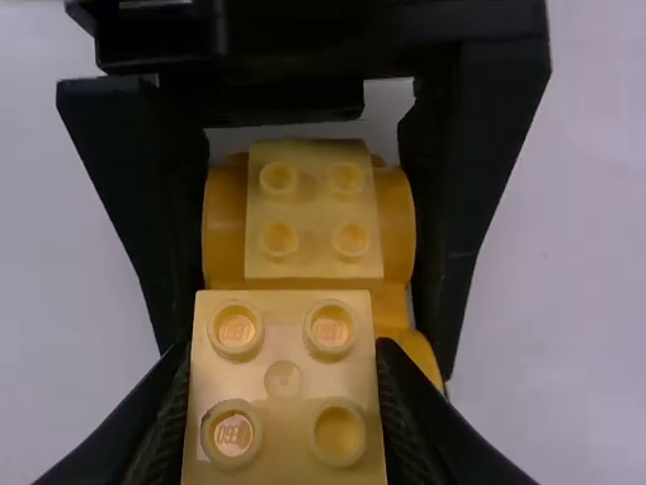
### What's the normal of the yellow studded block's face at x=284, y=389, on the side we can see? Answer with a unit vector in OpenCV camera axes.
(0.06, -0.34, -0.94)

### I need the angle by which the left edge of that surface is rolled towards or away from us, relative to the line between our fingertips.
0°

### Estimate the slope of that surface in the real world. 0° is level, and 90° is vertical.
5°

